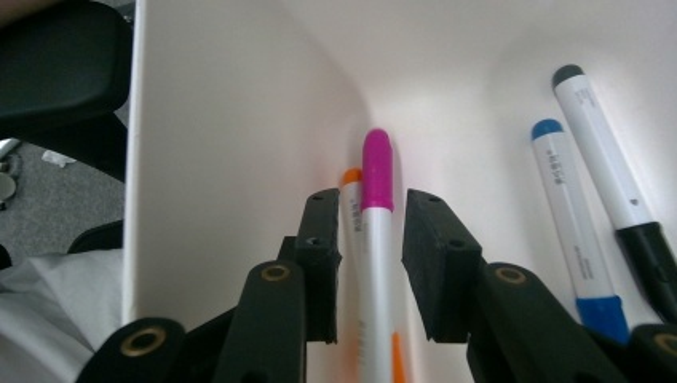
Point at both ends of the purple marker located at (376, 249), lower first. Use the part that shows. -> (376, 382) and (377, 129)
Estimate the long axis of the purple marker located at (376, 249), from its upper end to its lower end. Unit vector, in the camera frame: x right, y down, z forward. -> x=-0.04, y=0.94, z=-0.33
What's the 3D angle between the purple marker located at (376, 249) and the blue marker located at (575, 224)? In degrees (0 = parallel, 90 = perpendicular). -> 8°.
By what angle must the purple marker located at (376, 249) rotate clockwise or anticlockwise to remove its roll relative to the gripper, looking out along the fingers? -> Turn it anticlockwise by 3°.
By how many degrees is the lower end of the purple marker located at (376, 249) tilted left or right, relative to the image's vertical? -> 0°.
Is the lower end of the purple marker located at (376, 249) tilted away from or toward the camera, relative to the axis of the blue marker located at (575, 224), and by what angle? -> Toward by 4°.
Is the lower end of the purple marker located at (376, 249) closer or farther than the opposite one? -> Closer.
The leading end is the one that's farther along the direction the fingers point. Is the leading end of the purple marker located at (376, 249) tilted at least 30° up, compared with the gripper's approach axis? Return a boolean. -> True
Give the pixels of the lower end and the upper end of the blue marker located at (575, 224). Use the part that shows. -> (609, 343) and (545, 120)
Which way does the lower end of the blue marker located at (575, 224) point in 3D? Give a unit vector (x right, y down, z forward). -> x=0.09, y=0.95, z=-0.28
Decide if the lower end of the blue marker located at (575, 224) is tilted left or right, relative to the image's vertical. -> Right.
